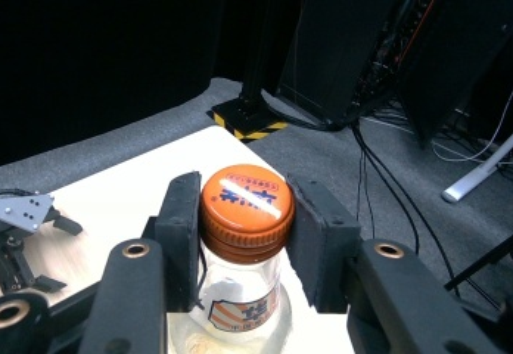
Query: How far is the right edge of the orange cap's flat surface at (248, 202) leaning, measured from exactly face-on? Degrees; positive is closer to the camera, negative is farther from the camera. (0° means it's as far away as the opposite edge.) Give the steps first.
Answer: Normal (right, down, forward): (0.09, -0.73, -0.67)
Result: -6
